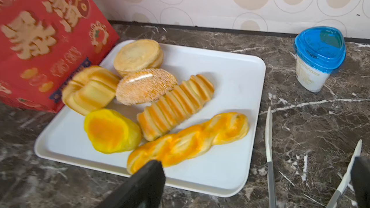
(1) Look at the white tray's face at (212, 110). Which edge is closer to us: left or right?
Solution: The right edge.
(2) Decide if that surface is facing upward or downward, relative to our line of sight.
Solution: Upward.
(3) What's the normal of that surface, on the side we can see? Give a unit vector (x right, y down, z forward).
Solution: (-0.29, -0.48, -0.82)
